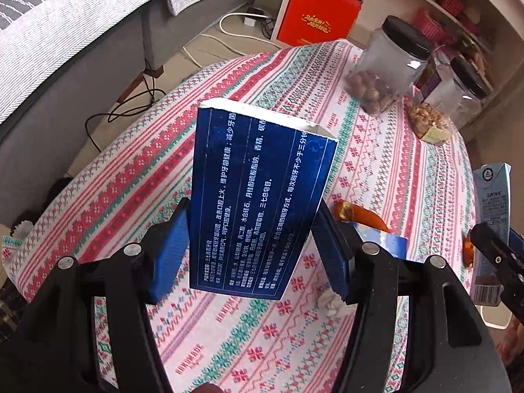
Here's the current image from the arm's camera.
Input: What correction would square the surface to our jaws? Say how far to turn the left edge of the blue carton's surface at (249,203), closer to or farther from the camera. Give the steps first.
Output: Normal (right, down, forward): [0.07, 0.48, -0.88]
Line between the fingertips: [1.00, 0.00, 0.06]
Result: turn it 1° farther from the camera
